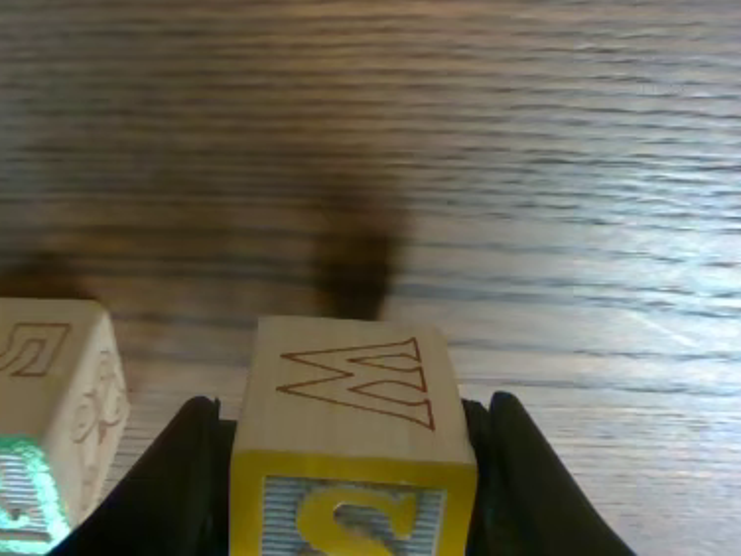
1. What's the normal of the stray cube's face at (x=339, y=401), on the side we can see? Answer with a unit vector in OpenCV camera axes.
x=0.10, y=-0.85, z=-0.51
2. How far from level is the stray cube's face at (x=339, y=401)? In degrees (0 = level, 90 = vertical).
84°
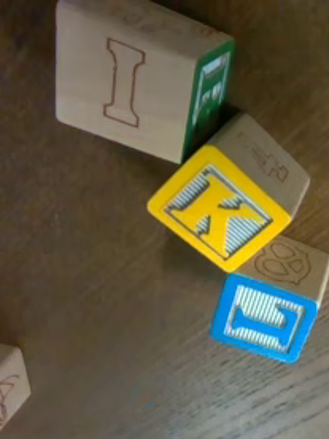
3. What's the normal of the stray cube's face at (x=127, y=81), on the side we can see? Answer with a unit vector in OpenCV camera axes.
x=-0.37, y=0.48, z=-0.79
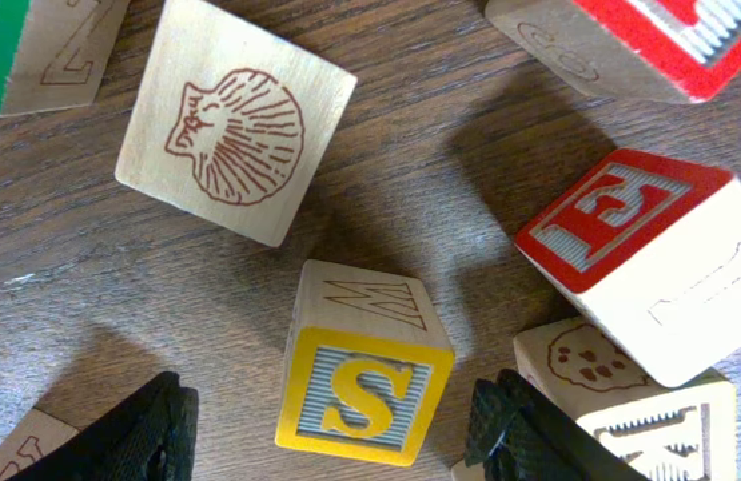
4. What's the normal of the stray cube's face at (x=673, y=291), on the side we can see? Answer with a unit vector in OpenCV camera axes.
x=0.10, y=0.37, z=-0.92
